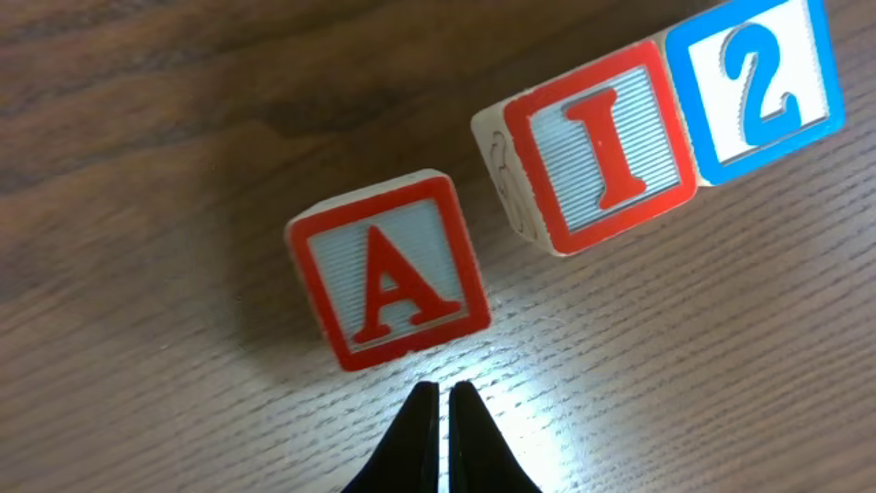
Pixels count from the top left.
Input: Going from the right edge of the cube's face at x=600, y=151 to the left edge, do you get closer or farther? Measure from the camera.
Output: Closer
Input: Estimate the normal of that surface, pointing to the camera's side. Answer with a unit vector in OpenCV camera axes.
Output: [0.09, 0.21, -0.97]
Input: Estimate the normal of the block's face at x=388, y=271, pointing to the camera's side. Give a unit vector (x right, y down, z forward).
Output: [0.08, 0.19, -0.98]
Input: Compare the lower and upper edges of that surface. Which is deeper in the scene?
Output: The lower edge
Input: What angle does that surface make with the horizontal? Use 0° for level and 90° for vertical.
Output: 1°
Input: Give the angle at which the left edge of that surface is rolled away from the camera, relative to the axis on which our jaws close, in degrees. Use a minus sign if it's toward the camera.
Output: -5
